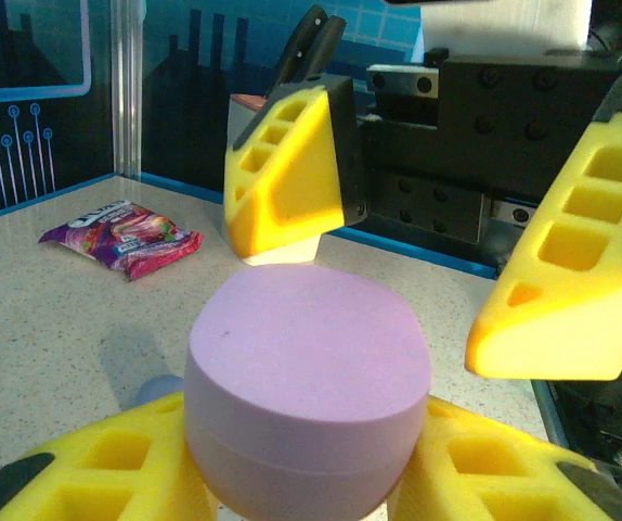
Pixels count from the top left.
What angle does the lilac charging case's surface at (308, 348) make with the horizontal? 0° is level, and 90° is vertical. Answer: 4 degrees.
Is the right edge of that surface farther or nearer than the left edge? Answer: Farther.
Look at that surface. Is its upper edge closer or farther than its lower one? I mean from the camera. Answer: Farther.
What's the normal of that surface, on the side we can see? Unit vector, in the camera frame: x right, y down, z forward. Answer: x=0.12, y=-0.87, z=-0.47
